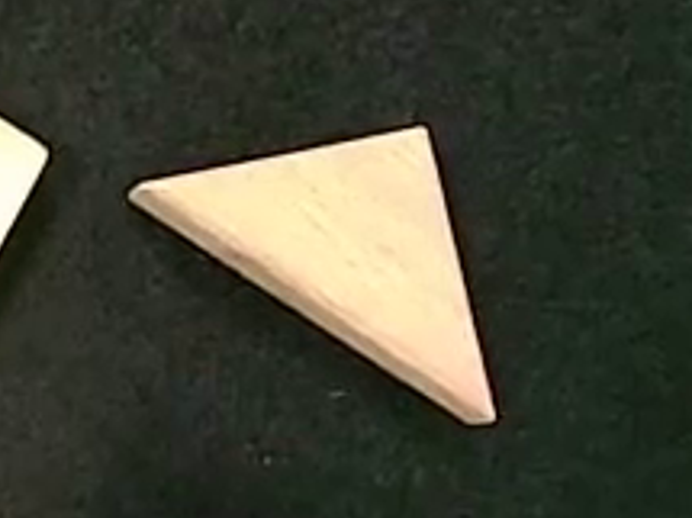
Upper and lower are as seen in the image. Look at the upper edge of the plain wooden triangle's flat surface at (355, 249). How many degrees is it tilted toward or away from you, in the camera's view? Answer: 4 deg away
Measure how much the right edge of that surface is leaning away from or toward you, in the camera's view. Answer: 18 deg away
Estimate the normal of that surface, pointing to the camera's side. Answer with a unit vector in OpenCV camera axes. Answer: [0.30, -0.07, -0.95]
